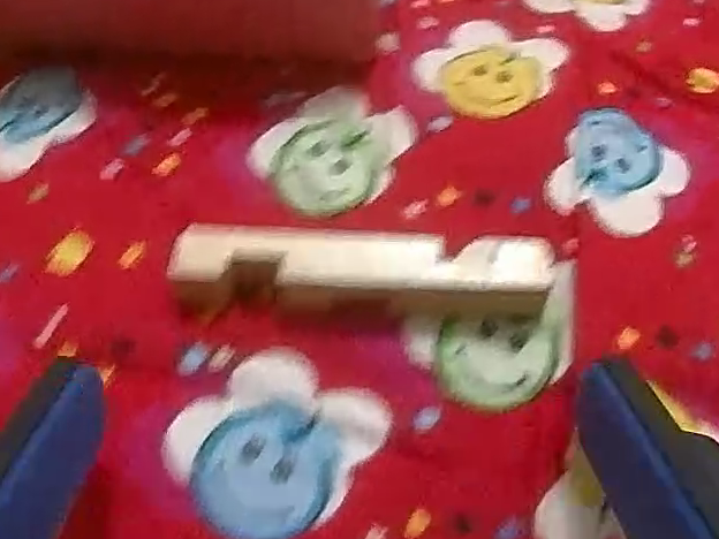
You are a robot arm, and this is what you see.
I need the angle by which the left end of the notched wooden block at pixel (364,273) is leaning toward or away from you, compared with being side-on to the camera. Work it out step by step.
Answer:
Ends: left (169,253); right (558,289)
Axis, right to left (right, down, forward): [-0.99, -0.09, 0.06]
Result: away by 3 degrees
